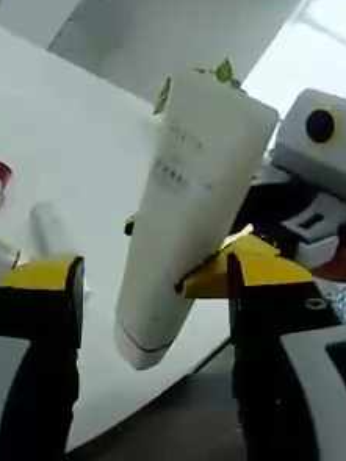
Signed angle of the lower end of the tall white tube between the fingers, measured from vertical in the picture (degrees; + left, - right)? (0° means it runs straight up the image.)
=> 20
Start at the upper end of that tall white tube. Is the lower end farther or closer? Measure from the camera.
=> Farther
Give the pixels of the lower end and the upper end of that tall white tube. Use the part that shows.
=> [125, 364] and [227, 81]
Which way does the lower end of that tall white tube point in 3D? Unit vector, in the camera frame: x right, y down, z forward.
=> (-0.27, 0.79, 0.55)
